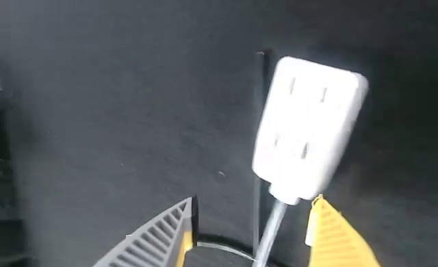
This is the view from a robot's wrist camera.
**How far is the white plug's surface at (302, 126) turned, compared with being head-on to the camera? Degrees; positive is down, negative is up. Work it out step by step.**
Normal (right, down, forward): x=-0.61, y=0.11, z=-0.78
Result: 6

